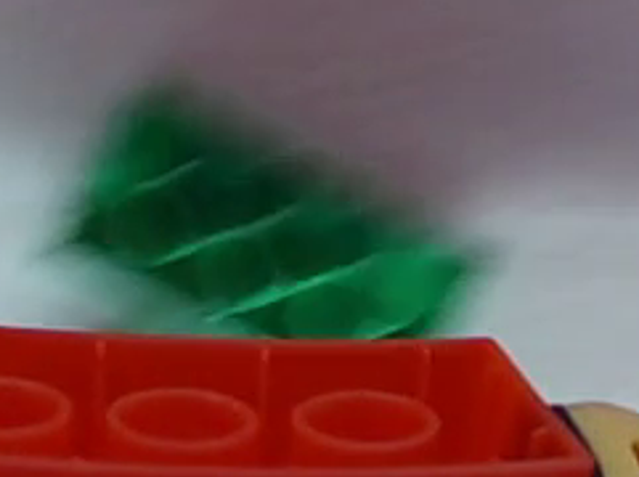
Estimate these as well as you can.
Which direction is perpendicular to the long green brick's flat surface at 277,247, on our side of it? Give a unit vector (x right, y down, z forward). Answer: (0.12, 0.14, -0.98)
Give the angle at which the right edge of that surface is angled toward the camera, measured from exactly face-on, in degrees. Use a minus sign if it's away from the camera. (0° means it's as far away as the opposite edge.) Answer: -5
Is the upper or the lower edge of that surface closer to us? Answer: upper
